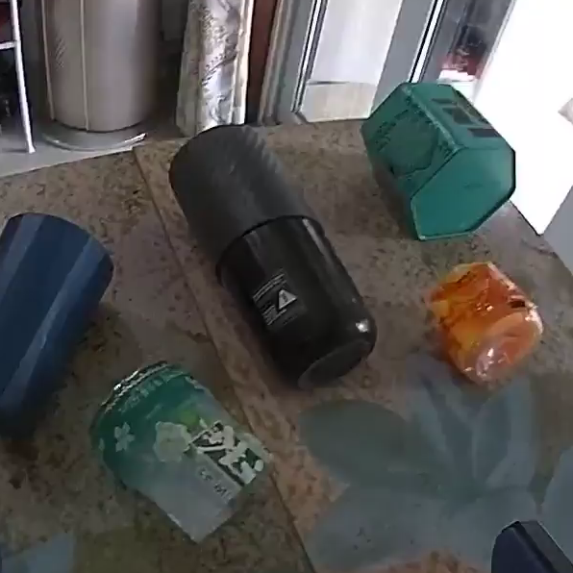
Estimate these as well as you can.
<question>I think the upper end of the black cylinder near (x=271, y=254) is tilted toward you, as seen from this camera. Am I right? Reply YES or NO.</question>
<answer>NO</answer>
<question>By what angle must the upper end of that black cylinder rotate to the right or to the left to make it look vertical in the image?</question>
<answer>turn it to the right by 30 degrees</answer>
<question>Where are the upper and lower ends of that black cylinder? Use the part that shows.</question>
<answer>(x=199, y=134) and (x=341, y=376)</answer>
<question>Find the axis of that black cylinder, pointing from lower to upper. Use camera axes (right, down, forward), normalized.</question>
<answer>[-0.45, -0.78, 0.44]</answer>
